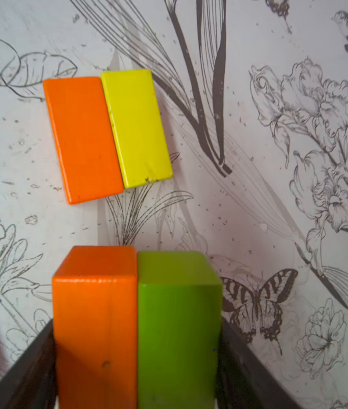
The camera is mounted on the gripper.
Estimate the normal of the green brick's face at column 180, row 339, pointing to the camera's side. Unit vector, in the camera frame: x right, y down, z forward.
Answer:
[0.15, 0.16, -0.98]
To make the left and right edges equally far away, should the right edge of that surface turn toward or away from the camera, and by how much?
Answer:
Turn it 10° toward the camera.
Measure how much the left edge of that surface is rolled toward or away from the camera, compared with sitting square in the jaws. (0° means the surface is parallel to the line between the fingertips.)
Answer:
0°.
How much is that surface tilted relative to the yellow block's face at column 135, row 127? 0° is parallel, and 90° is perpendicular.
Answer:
20°.
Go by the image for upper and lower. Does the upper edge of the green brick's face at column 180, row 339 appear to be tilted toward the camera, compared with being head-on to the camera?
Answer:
Yes.
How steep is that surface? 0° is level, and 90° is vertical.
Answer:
21°.
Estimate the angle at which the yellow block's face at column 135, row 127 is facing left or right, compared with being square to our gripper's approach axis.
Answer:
19° right.
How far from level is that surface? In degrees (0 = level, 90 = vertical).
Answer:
2°.
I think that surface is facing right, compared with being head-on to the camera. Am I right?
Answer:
Yes.
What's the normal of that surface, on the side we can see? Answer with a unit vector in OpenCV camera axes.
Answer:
[0.43, -0.03, -0.90]
